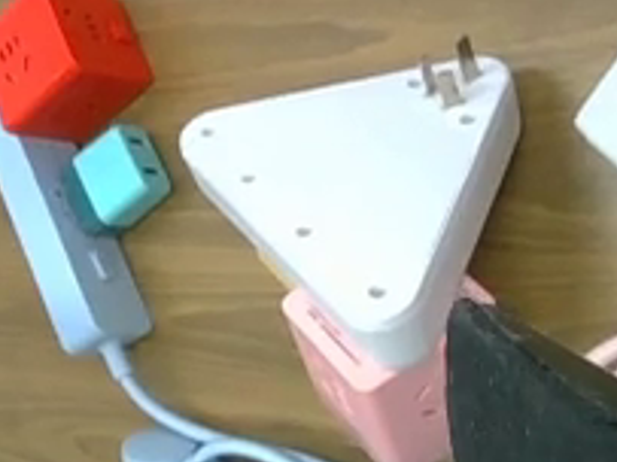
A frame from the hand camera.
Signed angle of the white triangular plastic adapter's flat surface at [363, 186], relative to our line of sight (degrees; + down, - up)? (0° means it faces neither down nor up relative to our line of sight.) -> -47
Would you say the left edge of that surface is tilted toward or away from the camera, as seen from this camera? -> away
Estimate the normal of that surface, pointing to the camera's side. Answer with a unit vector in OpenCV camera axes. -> x=-0.27, y=-0.69, z=-0.67
